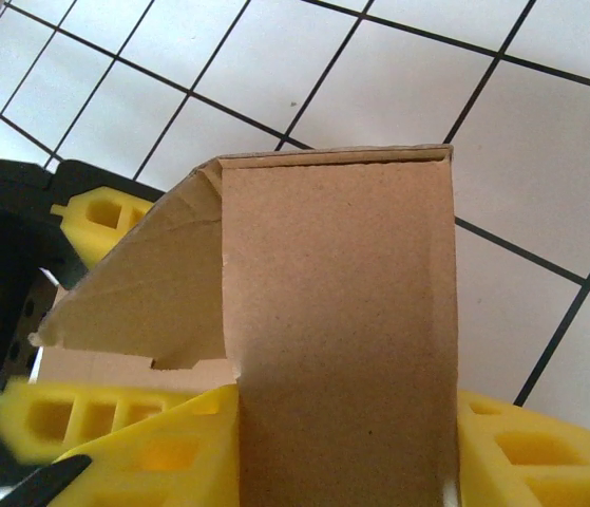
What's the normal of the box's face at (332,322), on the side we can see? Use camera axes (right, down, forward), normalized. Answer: x=-0.20, y=-0.12, z=-0.97
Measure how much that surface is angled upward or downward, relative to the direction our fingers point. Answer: 33° upward
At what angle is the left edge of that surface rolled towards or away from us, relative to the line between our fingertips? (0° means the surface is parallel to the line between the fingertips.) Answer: 5° away from us
